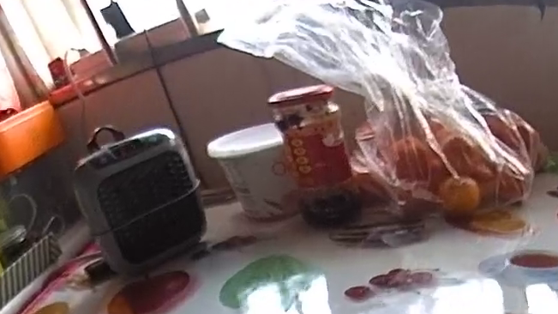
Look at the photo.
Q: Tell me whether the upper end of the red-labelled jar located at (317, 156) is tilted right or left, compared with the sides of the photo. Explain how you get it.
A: Ends: upper (298, 88); lower (334, 225)
Result: Left.
